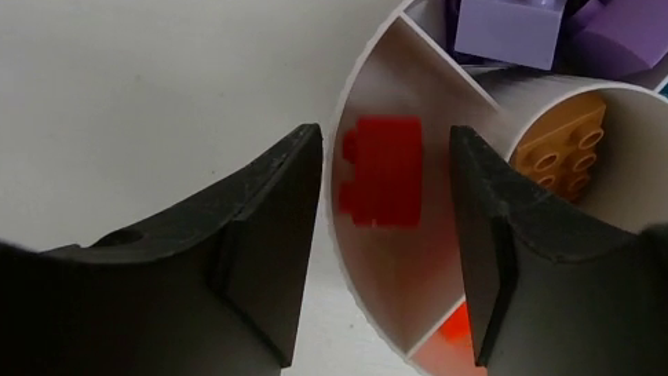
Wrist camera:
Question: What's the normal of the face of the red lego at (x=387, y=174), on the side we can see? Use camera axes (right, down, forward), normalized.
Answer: x=-0.07, y=0.18, z=-0.98

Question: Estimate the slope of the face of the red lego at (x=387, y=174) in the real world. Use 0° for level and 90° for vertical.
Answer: 4 deg

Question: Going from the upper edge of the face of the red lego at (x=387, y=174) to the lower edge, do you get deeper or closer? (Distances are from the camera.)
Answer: Deeper

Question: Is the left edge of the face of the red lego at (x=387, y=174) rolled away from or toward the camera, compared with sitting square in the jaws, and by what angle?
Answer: 4 deg toward the camera

